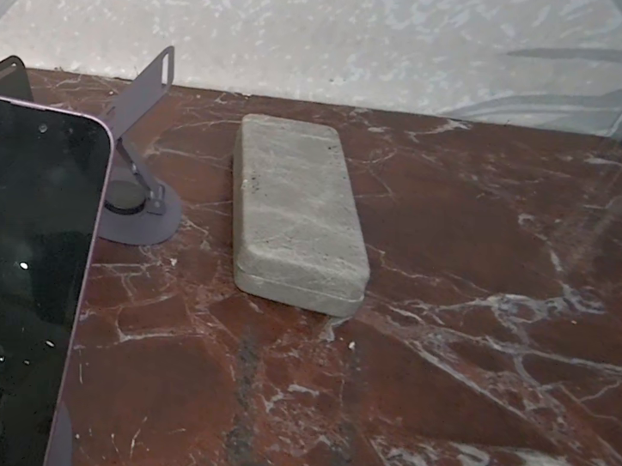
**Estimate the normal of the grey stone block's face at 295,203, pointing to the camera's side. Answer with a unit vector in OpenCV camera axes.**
(0.30, -0.75, -0.58)

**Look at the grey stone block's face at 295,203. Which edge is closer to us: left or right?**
Left

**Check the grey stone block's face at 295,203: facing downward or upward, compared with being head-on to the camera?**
Up

